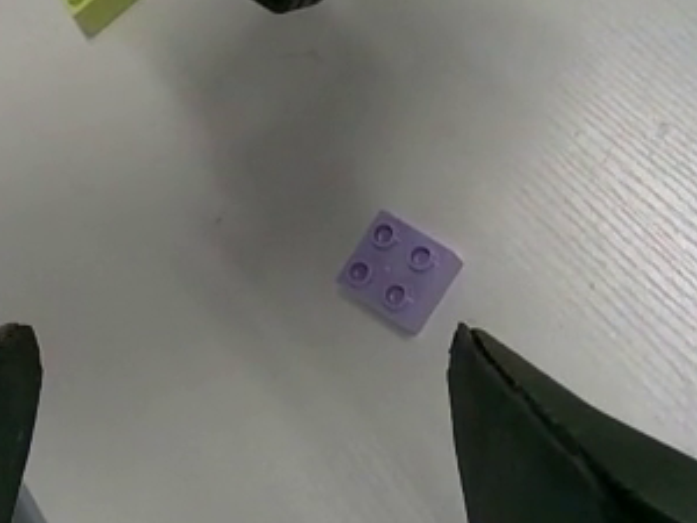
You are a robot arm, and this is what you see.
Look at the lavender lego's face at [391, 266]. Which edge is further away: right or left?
The left edge
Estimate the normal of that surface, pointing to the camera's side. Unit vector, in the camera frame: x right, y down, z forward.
x=-0.35, y=-0.21, z=-0.91
